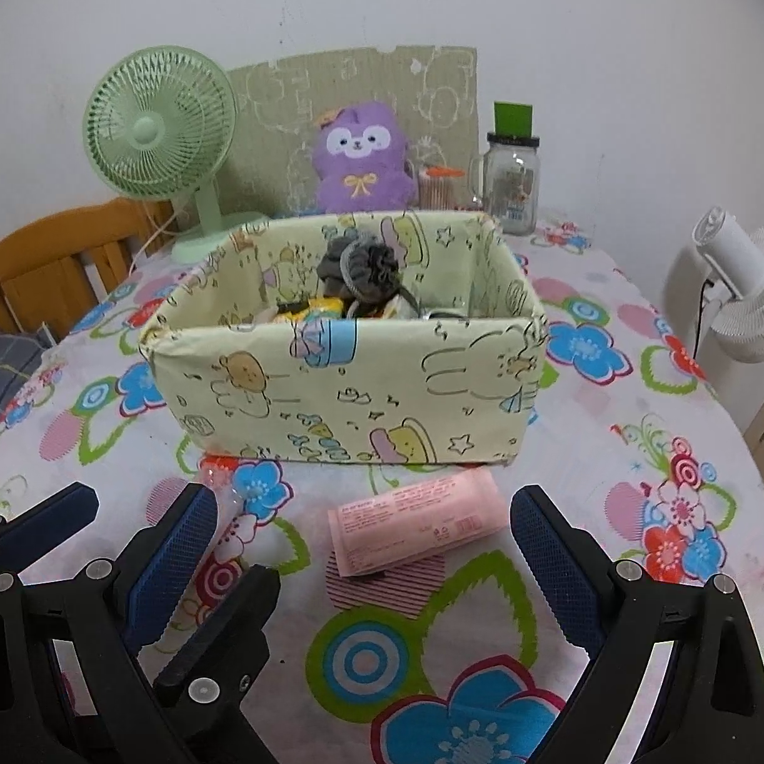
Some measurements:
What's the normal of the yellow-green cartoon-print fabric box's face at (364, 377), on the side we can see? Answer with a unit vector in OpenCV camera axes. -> x=-0.03, y=0.68, z=-0.73
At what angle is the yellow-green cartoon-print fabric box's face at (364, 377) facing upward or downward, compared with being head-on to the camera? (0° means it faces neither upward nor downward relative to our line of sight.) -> downward by 42 degrees
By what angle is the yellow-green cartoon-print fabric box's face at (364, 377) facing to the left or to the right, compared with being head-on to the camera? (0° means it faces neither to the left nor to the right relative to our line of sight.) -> to the left by 5 degrees
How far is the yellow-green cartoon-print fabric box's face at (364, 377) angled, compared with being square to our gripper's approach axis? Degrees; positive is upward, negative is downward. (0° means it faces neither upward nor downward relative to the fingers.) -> -28
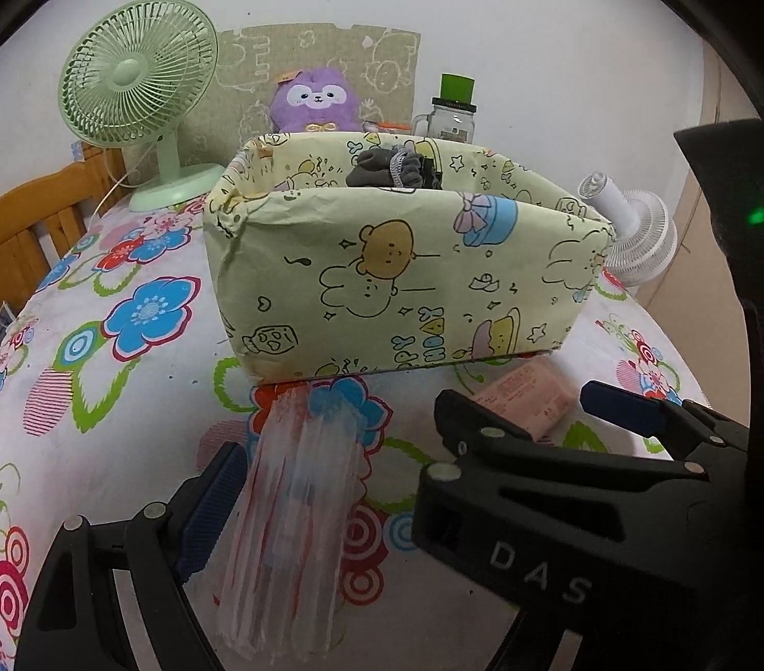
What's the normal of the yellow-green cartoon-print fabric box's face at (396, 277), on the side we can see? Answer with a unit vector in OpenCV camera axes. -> x=0.25, y=0.71, z=-0.65
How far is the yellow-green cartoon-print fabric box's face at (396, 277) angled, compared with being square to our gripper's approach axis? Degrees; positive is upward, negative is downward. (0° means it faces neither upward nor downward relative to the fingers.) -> -36
